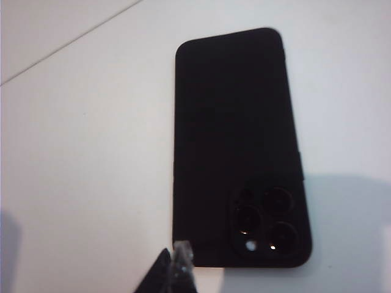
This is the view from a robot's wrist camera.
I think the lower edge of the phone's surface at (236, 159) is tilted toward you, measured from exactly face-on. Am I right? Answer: Yep
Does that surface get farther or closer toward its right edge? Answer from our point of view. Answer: Closer
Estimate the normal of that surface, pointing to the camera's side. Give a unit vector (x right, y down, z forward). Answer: (-0.29, -0.35, -0.89)
